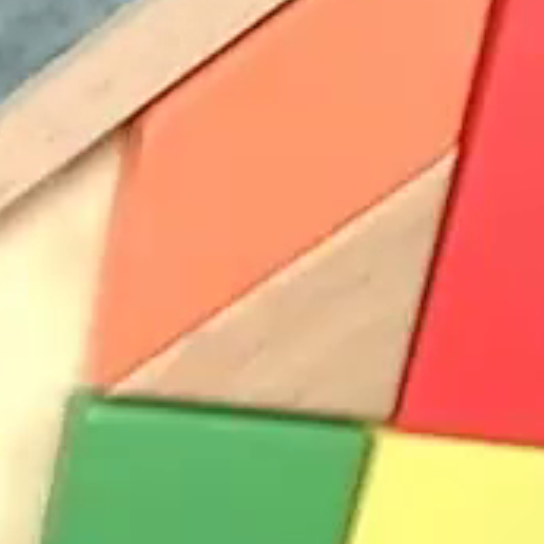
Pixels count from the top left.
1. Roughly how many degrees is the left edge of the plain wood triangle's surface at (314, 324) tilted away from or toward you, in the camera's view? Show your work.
Normal (right, down, forward): x=0.32, y=0.22, z=-0.92
Result: 21 deg toward me.
